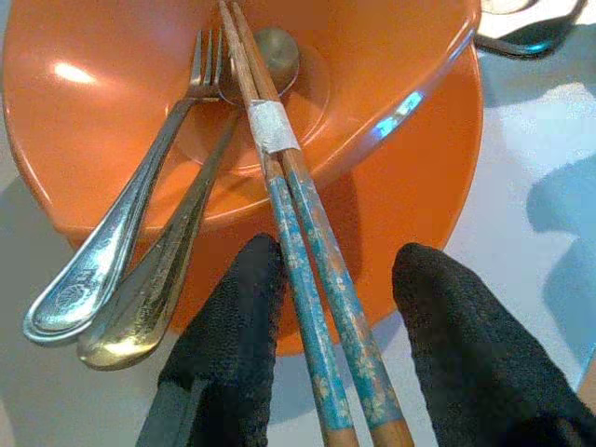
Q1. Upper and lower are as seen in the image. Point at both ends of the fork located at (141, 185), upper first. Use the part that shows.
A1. (227, 38) and (49, 347)

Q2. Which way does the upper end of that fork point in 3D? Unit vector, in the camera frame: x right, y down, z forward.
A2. (0.08, -0.72, 0.69)

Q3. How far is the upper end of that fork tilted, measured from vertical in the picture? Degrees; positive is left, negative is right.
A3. -30

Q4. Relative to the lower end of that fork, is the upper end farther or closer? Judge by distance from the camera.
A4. farther

